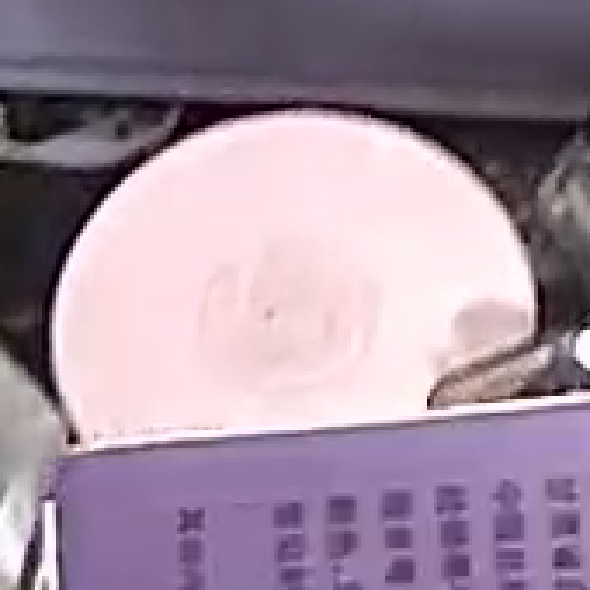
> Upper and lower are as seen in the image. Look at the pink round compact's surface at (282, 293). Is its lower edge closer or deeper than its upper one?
closer
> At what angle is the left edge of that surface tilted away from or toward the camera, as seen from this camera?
8° away
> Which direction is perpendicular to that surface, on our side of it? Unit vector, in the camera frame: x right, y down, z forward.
(-0.12, -0.51, -0.85)
